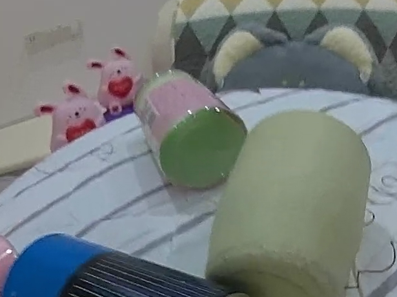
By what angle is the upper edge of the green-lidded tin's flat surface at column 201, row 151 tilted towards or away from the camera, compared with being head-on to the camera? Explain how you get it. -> Normal (right, down, forward): x=0.23, y=0.35, z=-0.91
Result: 21° towards
